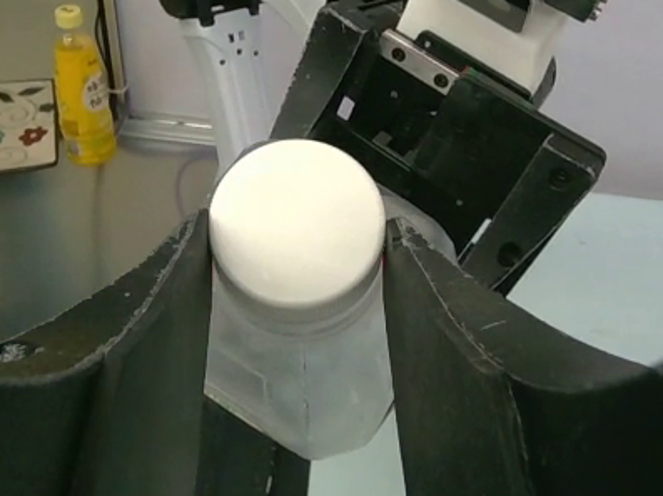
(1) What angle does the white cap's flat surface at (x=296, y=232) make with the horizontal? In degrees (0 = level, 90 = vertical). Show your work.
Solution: Normal (right, down, forward): [0.03, -0.41, -0.91]
Up: [0.10, -0.67, -0.73]
Result: 19 degrees
